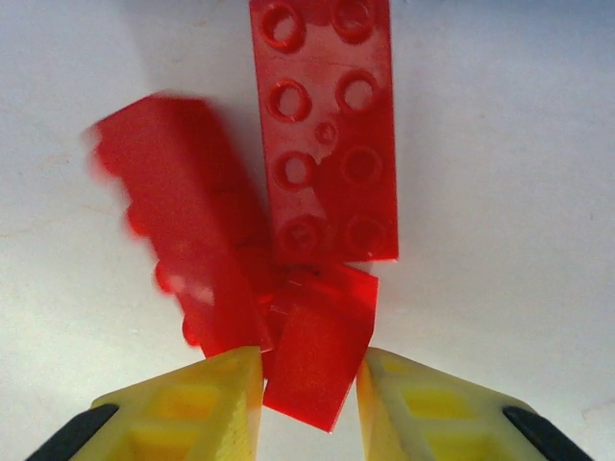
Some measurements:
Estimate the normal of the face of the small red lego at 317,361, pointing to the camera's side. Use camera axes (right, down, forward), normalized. (-0.16, 0.17, -0.97)
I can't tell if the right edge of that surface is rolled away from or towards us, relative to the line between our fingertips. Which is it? towards
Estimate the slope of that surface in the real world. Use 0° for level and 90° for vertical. 4 deg
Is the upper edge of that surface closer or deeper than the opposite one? closer
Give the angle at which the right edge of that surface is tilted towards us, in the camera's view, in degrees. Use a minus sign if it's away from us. 9
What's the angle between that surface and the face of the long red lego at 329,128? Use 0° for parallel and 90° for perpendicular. 2 deg
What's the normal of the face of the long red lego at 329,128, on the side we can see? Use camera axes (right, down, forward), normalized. (-0.12, 0.19, -0.97)
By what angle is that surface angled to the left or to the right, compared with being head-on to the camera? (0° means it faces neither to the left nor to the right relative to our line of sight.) left by 4 deg
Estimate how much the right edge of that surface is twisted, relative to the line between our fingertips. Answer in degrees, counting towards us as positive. 7
